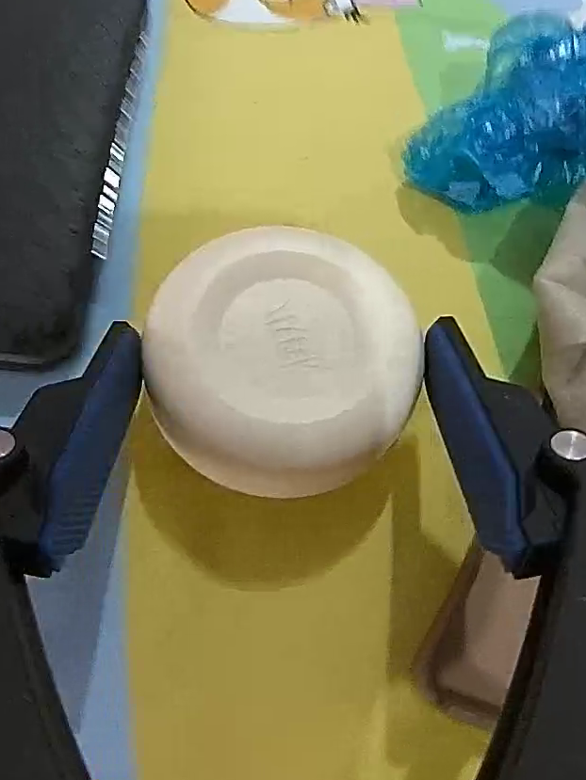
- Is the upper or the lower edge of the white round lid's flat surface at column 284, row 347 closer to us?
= lower
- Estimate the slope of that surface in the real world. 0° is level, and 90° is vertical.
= 2 deg
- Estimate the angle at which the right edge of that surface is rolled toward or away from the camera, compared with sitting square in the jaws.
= away by 3 deg
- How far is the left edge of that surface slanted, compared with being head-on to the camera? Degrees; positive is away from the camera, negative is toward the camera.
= -5
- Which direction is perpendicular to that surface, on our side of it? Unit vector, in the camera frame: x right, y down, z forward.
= (0.09, -0.35, -0.93)
